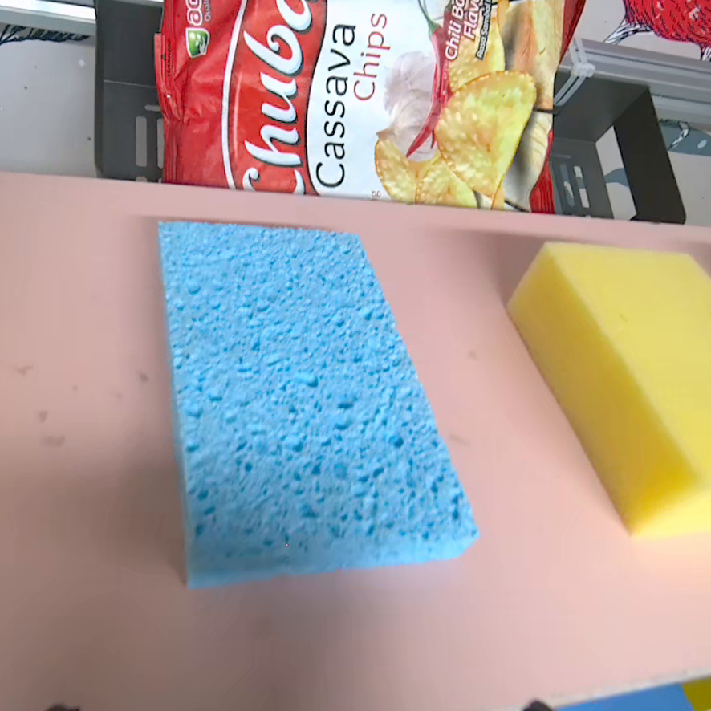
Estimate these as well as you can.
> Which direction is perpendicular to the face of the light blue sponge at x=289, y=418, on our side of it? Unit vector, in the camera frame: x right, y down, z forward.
x=0.27, y=-0.67, z=-0.69
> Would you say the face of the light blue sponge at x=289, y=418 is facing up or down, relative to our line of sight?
up
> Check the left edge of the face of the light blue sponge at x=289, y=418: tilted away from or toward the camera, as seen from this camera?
toward the camera
